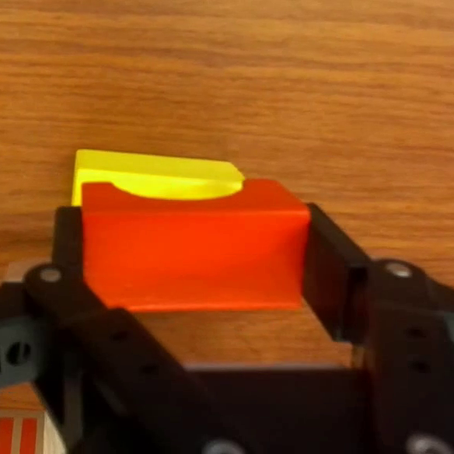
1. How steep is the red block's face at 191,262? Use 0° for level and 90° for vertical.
3 degrees.
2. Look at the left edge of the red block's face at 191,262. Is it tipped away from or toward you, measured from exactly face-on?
Toward.
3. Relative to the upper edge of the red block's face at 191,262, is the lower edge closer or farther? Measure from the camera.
Farther.
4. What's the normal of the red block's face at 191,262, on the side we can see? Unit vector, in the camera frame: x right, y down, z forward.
[0.24, 0.32, -0.92]
